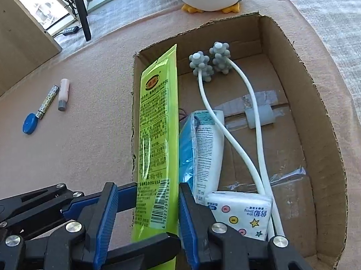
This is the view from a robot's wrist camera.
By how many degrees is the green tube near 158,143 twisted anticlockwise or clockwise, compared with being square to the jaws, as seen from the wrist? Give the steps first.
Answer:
Ends: upper 159,44; lower 155,242
Axis, lower to upper (right, down, forward): (-0.01, -0.95, 0.30)
Fingers: (-0.16, -0.26, 0.95)
Result: clockwise by 2°
